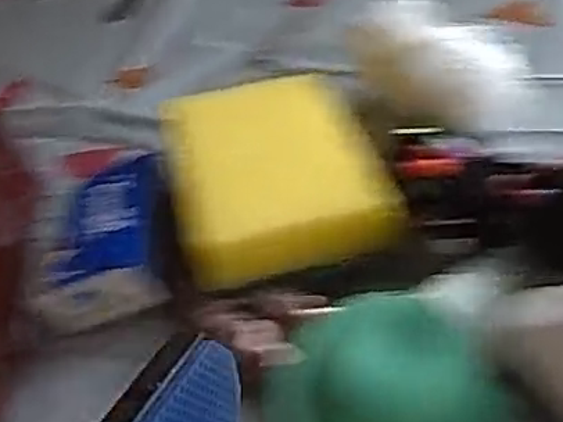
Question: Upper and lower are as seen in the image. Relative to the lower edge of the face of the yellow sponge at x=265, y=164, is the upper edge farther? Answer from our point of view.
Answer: Yes.

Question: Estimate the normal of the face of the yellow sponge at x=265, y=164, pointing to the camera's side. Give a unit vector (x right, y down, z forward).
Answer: [-0.12, -0.76, -0.64]

